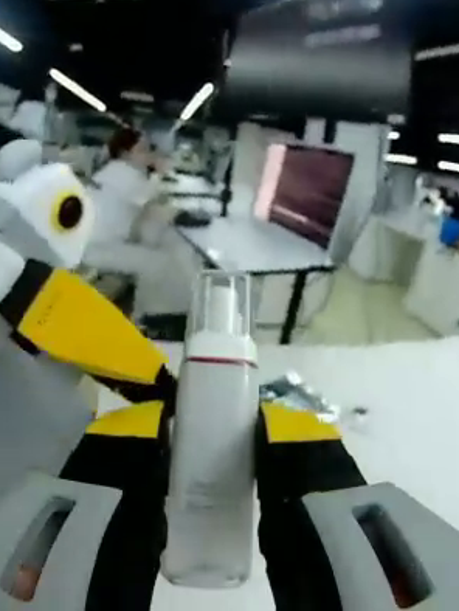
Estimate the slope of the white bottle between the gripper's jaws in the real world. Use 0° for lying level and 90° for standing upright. 37 deg
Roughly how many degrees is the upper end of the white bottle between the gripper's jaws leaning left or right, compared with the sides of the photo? right by 4 deg
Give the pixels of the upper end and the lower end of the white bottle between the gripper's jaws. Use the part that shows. (x=225, y=272) and (x=205, y=587)
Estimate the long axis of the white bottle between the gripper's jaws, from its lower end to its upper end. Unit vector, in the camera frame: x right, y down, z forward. (0.04, -0.89, 0.45)
